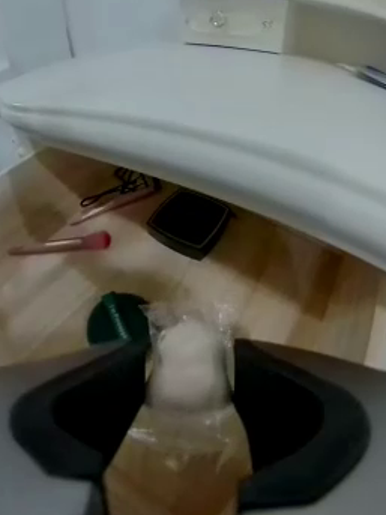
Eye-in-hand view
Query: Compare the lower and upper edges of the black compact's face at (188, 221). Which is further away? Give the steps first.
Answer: Normal (right, down, forward): [-0.03, -0.45, -0.89]
Result: the upper edge
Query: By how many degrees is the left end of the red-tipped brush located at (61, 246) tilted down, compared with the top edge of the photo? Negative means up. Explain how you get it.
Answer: Ends: left (8, 253); right (110, 239)
Result: 8
